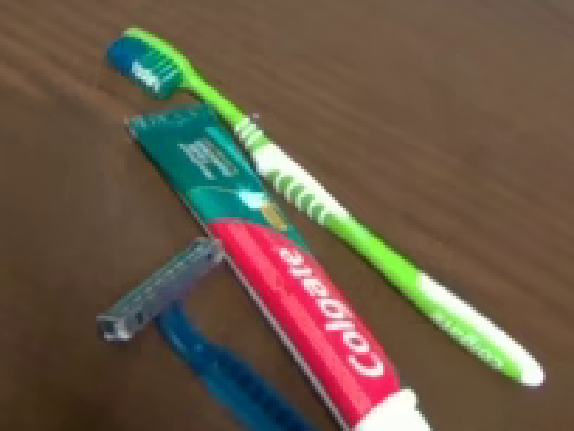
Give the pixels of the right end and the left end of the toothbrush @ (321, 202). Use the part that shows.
(535, 389) and (125, 30)

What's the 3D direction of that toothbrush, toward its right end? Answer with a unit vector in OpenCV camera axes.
(0.74, 0.65, -0.18)

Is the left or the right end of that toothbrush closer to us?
Right.

